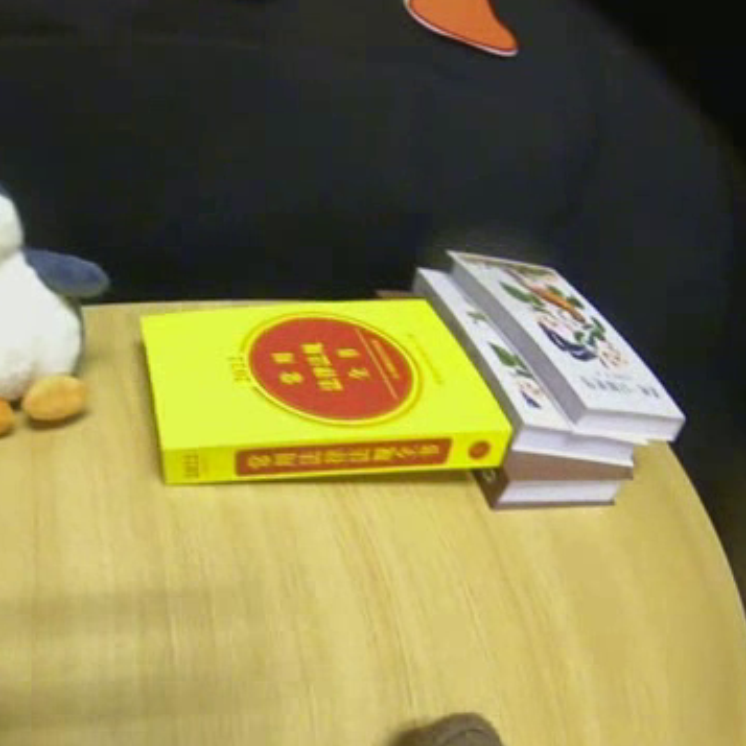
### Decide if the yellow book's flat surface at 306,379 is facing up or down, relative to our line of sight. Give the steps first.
Normal (right, down, forward): x=0.15, y=-0.77, z=-0.62
Result: up

